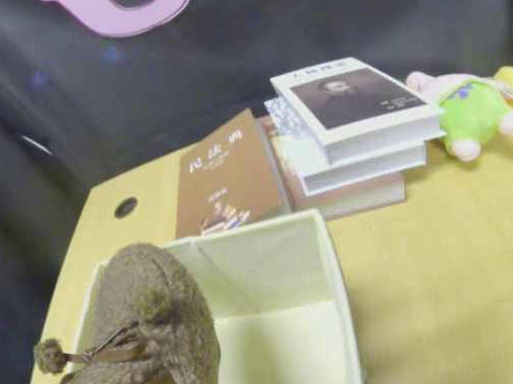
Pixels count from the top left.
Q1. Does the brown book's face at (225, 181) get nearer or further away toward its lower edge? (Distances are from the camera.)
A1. Nearer

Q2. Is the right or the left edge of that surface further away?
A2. Left

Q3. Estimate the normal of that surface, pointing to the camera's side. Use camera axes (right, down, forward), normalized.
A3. [-0.59, -0.57, -0.58]

